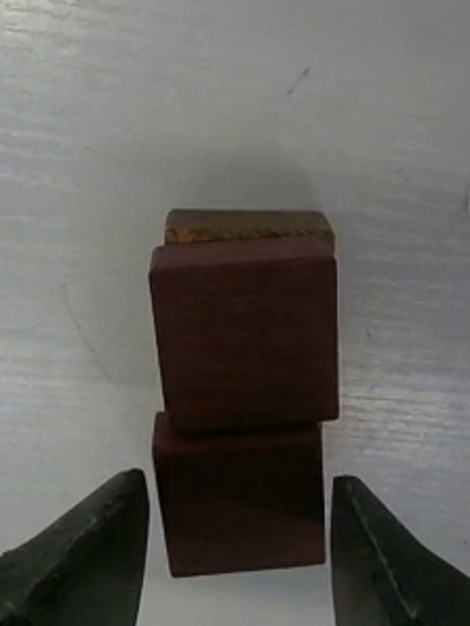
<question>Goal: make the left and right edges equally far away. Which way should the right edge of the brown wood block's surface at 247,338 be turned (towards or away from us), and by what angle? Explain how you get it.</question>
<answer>Normal (right, down, forward): [0.03, 0.34, -0.94]
Result: Turn it towards us by 2 deg</answer>
